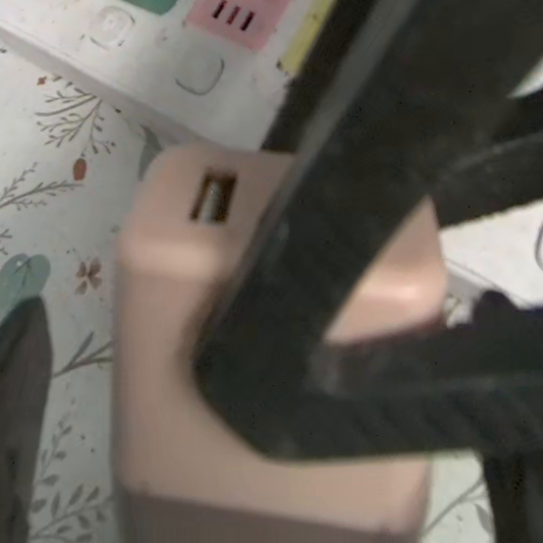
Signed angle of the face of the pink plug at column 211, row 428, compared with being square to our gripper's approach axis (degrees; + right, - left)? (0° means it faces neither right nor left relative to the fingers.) -11
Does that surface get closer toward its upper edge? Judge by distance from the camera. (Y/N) Y
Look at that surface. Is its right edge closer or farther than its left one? Closer.
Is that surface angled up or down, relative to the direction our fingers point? Up.
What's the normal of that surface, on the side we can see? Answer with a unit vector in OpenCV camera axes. x=-0.15, y=0.54, z=-0.83
